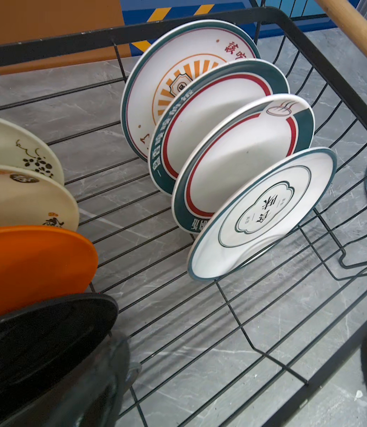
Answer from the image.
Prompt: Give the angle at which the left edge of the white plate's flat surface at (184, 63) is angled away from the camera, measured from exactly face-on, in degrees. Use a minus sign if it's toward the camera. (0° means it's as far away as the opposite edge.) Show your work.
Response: Normal (right, down, forward): (0.42, 0.79, -0.45)
Result: -26

